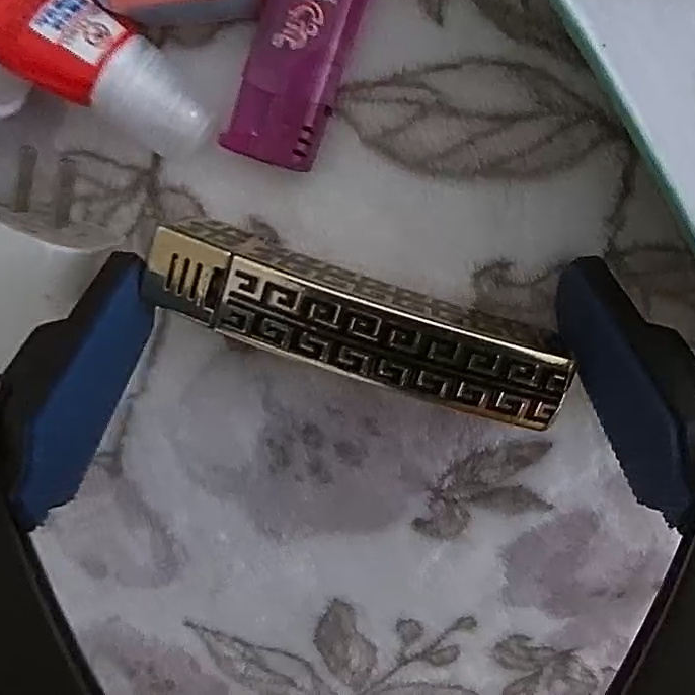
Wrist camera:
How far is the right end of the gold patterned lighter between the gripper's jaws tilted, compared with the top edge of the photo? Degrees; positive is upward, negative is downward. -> -19
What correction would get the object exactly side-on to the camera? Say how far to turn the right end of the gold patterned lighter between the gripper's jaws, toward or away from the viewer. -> Turn it away from the viewer by 1°
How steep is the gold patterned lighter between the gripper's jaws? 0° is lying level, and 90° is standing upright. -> 4°
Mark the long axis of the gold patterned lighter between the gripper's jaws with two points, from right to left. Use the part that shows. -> (568, 390) and (150, 247)
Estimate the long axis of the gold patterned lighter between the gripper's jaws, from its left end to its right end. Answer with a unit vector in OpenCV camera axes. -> [0.94, 0.34, -0.02]
